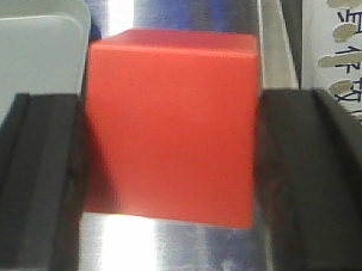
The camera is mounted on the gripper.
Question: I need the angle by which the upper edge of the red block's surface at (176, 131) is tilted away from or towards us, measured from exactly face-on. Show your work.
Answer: Normal (right, down, forward): x=-0.14, y=0.32, z=-0.94
Result: Towards by 19 degrees

